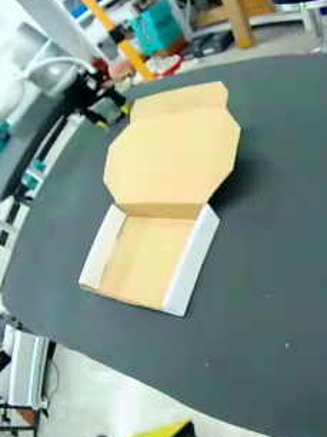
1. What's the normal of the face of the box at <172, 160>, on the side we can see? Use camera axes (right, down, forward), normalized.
[-0.66, -0.08, -0.75]
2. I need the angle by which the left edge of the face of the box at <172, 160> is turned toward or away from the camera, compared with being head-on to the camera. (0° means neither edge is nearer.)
Away by 41°.
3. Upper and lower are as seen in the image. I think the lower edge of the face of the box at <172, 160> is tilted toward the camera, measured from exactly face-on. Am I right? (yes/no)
Yes.
